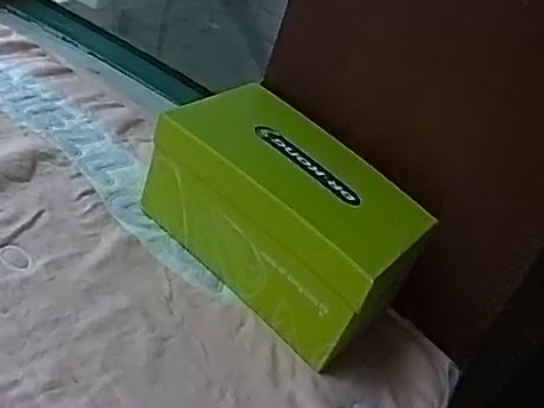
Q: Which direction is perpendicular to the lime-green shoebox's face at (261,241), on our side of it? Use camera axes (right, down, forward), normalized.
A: (-0.54, 0.26, -0.80)
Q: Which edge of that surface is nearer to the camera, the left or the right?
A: Right
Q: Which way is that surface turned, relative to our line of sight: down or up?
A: Down
